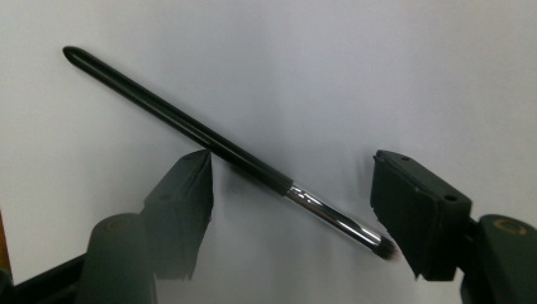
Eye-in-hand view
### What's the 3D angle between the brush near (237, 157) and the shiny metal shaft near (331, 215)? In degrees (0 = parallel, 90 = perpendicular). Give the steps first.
Ends: left (64, 48); right (394, 254)
Axis, right to left (right, down, forward): x=-0.85, y=-0.53, z=-0.03
Other ends: right (379, 244); left (289, 189)
Other axis, left to right: x=0.85, y=0.52, z=-0.02
Result: 3°

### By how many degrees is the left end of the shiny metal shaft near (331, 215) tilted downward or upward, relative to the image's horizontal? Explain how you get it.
Ends: left (289, 189); right (379, 244)
Result: 32° up

